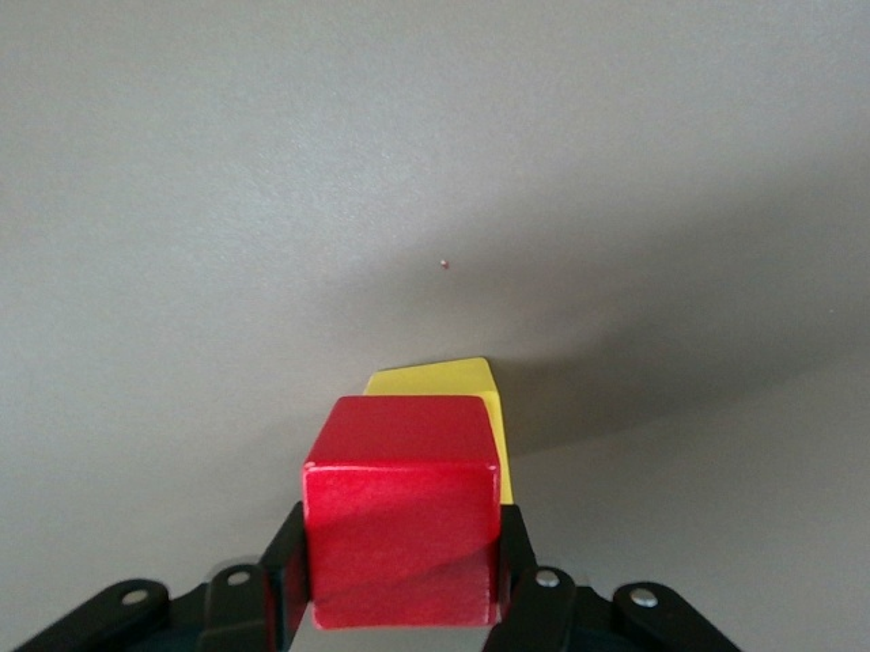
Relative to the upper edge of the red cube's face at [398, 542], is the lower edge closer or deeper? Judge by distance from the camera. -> deeper
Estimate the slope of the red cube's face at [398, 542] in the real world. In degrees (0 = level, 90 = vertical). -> 2 deg
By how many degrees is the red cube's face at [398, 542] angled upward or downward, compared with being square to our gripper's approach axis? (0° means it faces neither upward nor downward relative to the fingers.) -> 6 deg down
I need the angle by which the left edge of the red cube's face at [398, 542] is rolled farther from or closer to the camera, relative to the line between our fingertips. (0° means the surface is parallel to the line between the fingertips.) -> 0 deg
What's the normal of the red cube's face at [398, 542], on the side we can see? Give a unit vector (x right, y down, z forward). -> x=-0.02, y=0.18, z=-0.98
